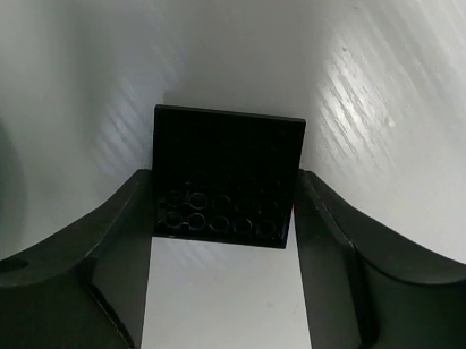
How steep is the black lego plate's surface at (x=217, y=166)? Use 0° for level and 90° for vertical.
6°

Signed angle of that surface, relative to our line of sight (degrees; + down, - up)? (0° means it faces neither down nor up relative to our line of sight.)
21

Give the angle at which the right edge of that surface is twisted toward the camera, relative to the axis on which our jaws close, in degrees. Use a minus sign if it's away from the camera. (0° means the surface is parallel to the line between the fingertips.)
0

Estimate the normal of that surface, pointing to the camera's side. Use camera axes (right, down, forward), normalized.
[0.01, 0.38, -0.92]

